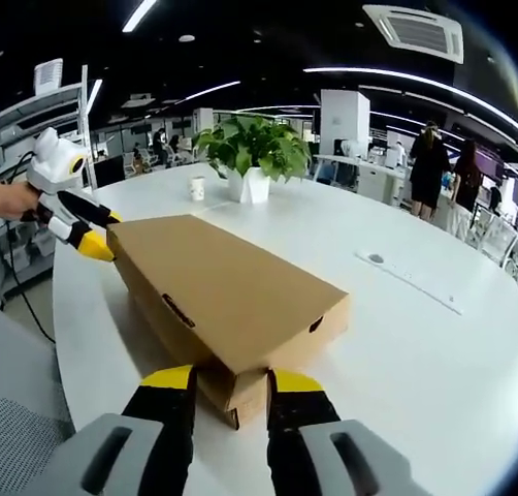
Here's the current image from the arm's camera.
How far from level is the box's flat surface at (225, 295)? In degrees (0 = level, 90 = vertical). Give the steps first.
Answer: Normal (right, down, forward): (0.06, -0.89, -0.46)
Up: (0.04, -0.87, -0.49)
Result: 3 degrees
